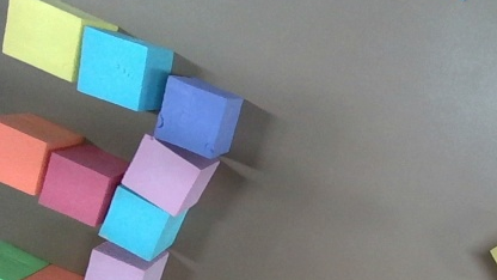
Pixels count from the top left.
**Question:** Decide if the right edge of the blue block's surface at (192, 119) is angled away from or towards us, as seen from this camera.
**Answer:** Towards us.

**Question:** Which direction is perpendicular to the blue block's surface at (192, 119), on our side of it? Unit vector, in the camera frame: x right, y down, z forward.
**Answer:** [-0.26, 0.13, -0.96]

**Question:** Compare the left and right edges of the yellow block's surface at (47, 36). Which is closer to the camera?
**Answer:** The right edge.

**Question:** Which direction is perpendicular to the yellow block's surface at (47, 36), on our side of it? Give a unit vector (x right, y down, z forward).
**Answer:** [-0.27, 0.11, -0.96]

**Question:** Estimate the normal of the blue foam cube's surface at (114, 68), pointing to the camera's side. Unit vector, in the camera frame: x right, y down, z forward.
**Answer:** [-0.27, 0.12, -0.95]

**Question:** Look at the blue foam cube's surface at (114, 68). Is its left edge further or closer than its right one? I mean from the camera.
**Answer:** Further.

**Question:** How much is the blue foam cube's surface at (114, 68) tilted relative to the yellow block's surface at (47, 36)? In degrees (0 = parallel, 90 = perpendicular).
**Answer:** 1 degree.

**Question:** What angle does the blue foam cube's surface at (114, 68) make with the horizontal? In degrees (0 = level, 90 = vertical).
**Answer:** 1 degree.

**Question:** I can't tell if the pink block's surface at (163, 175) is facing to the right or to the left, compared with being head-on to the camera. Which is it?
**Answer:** To the left.

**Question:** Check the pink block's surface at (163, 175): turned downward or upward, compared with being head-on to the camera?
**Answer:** Downward.

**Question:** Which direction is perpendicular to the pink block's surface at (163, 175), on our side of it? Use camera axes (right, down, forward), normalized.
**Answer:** [-0.27, 0.12, -0.96]

